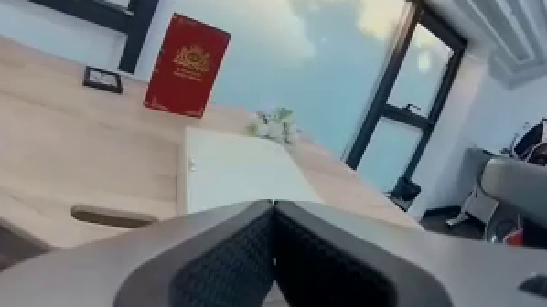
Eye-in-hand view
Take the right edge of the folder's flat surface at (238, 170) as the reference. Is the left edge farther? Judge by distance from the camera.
no
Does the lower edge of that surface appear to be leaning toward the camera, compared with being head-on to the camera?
yes
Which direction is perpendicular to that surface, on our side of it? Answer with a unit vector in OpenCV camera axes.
(0.35, -0.85, -0.39)
